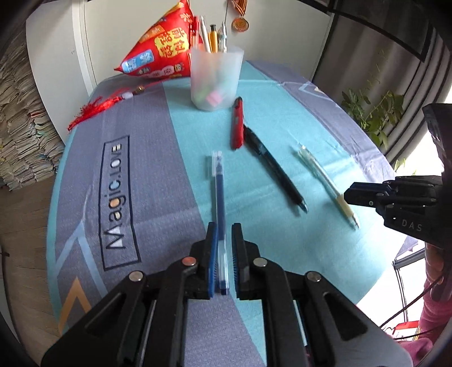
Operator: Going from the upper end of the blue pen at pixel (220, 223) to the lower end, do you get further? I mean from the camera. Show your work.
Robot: Ends: lower (225, 294); upper (217, 151)
Axis, upper to lower (right, down, forward): [0.06, 0.82, -0.57]
Result: nope
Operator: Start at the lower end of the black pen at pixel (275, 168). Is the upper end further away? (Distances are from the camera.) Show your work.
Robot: Ends: upper (242, 127); lower (307, 212)
Axis, lower to upper (right, down, forward): [-0.45, -0.77, 0.46]
Result: yep
